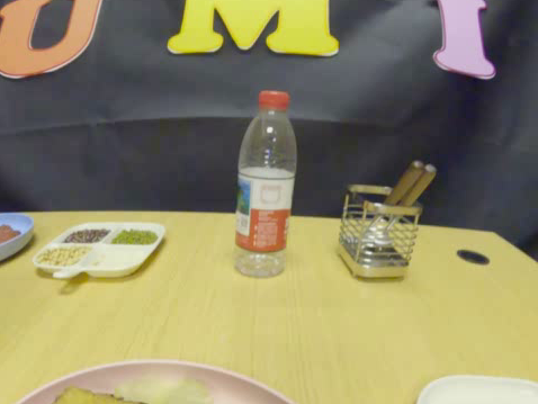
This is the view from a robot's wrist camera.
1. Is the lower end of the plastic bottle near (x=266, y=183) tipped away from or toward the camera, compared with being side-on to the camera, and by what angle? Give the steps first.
Ends: lower (x=257, y=276); upper (x=275, y=91)
Axis, upper to lower (right, down, forward): x=-0.08, y=0.98, z=0.16
Result: away from the camera by 6°
